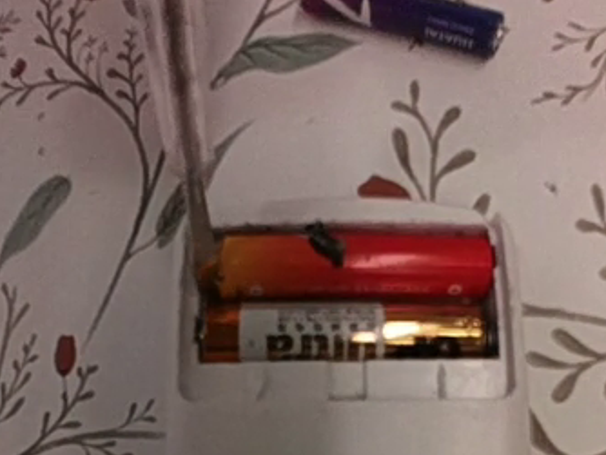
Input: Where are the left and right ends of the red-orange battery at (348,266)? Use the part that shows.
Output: (202,266) and (494,270)
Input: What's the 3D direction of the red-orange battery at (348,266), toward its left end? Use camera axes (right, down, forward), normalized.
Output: [-1.00, 0.00, 0.06]
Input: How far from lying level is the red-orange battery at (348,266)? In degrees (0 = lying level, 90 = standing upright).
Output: 9 degrees
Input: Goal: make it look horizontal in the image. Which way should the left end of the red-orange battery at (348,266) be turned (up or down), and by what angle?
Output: turn it down by 1 degree
